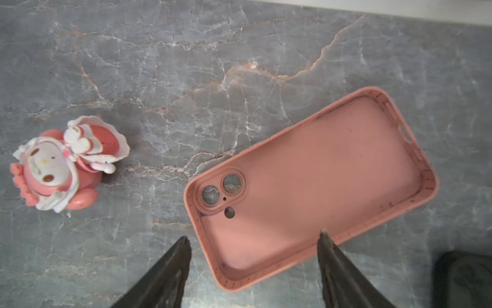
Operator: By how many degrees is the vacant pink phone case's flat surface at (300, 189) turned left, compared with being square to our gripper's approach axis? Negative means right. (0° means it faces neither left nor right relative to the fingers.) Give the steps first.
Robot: Normal (right, down, forward): x=-0.18, y=-0.09, z=-0.98
Fingers: x=0.02, y=-0.48, z=0.88
Result: 11
